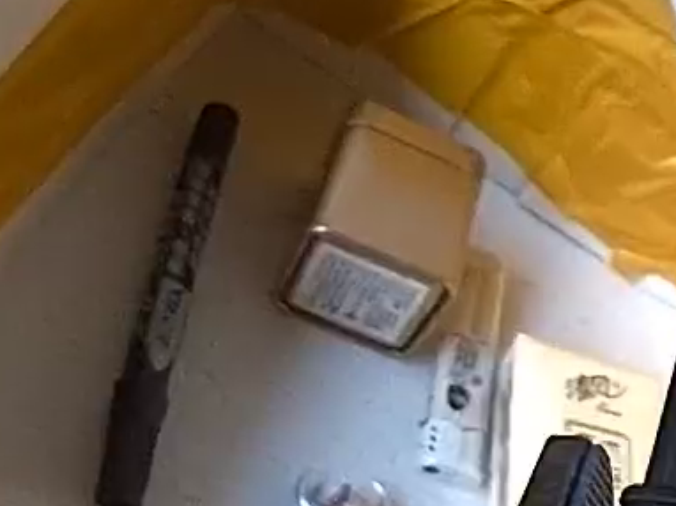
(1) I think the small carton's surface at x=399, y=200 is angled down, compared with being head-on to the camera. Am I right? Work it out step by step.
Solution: Normal (right, down, forward): [0.29, -0.46, -0.84]
Result: No
